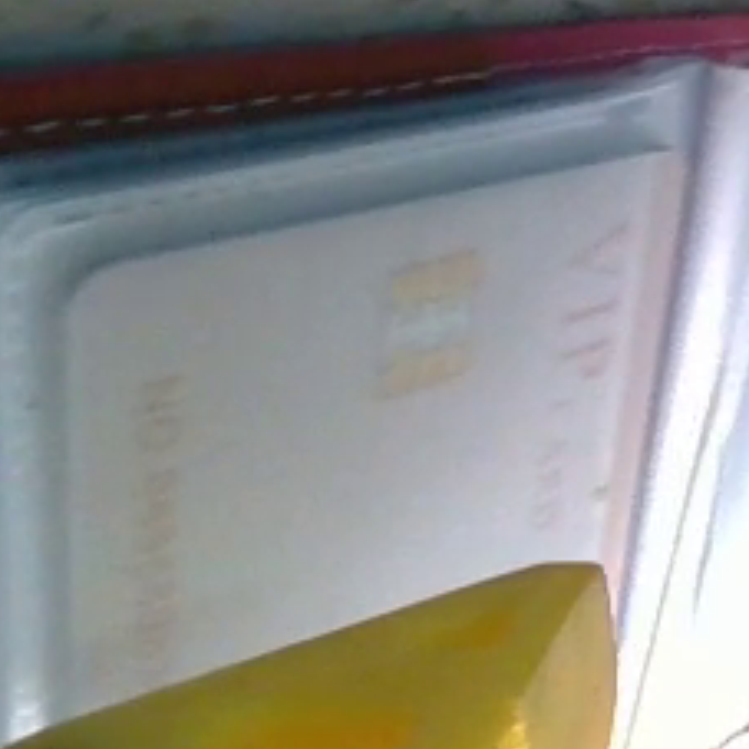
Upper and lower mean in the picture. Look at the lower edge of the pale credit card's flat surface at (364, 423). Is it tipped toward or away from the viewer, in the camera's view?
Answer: away
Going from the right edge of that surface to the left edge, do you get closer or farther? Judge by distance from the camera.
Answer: closer
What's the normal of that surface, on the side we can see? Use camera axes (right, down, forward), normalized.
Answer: x=0.54, y=0.44, z=-0.71
